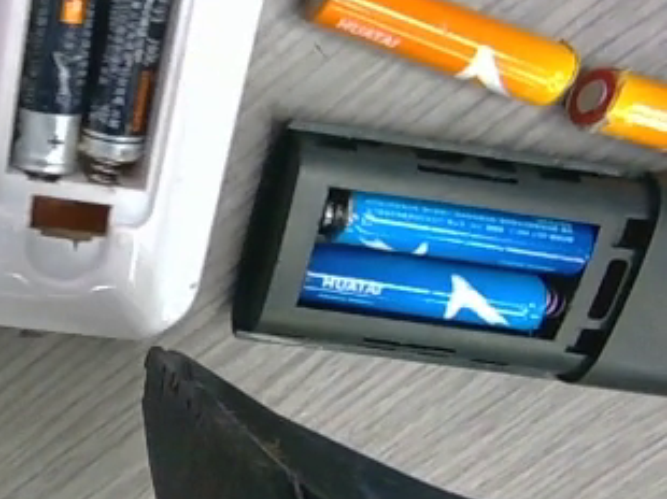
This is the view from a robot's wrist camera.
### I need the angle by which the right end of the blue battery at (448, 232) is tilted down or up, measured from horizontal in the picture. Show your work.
Ends: right (592, 255); left (322, 213)
Result: 9° down

